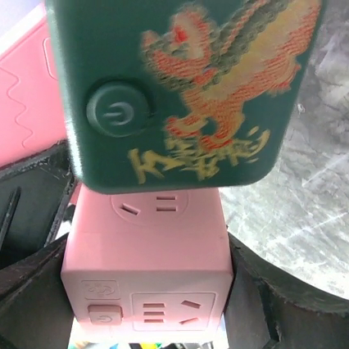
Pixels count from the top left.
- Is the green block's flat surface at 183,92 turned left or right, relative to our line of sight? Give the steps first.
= Normal (right, down, forward): (0.13, 0.65, -0.75)
Result: Right
